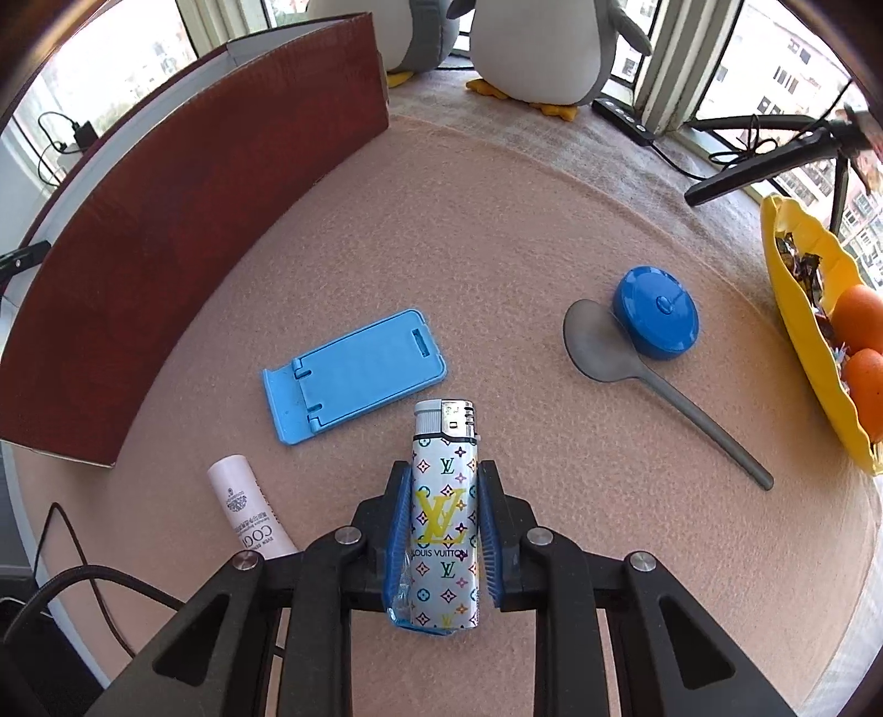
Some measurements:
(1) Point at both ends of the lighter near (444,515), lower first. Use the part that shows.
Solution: (443,630) and (445,399)
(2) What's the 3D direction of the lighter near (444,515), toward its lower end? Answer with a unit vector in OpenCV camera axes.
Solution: [-0.01, 0.91, -0.41]
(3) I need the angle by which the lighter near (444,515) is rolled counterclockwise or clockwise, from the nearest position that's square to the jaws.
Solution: 0°
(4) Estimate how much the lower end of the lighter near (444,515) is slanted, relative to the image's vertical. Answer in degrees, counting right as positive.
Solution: 0
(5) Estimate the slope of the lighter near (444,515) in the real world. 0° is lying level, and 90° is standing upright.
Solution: 3°
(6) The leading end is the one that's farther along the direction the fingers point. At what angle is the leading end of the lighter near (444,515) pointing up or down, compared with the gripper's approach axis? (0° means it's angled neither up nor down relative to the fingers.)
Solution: Up by 55°
